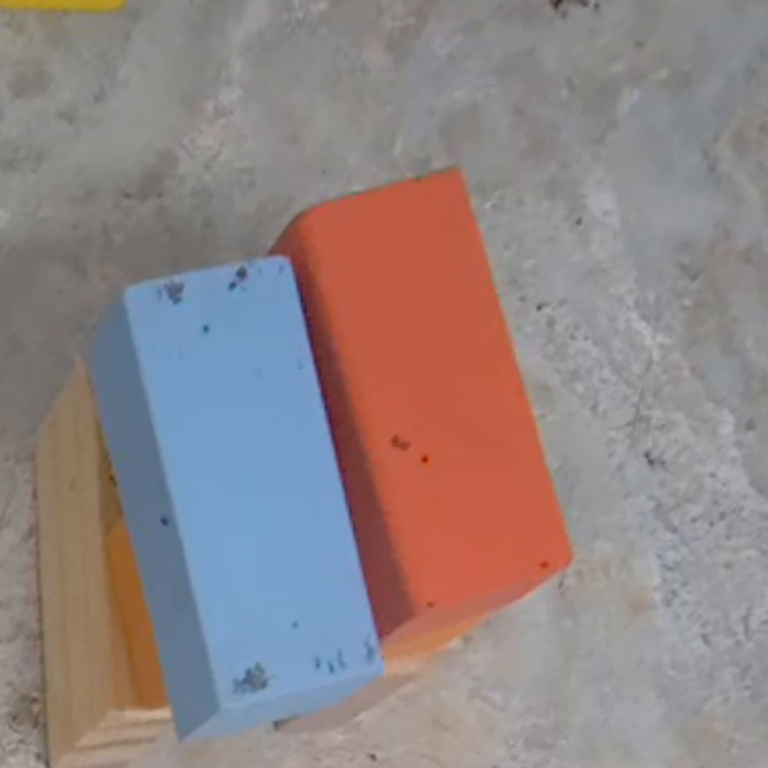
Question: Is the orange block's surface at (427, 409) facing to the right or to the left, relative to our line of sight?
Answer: to the right

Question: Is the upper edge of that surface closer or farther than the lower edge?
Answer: farther

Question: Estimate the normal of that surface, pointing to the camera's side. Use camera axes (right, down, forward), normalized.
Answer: [0.50, -0.45, -0.74]

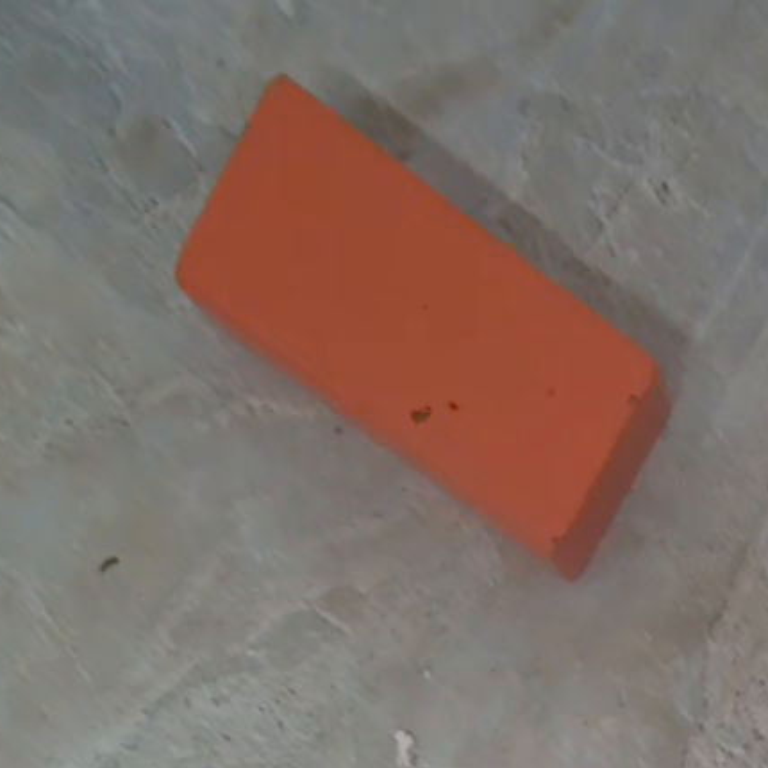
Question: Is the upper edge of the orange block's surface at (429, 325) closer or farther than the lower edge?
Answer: farther

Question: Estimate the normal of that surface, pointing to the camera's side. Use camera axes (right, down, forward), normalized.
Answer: [-0.28, -0.34, -0.90]

